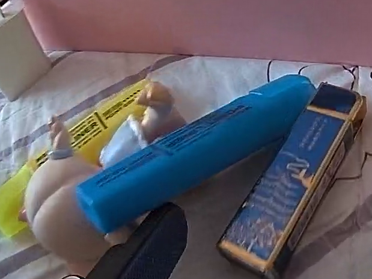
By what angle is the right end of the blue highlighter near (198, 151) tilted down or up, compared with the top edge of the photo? 29 degrees up
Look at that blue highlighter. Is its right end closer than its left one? no
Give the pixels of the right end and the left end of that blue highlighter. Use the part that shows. (314, 87) and (85, 216)
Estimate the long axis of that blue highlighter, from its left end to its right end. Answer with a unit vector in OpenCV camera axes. (0.80, -0.41, 0.44)
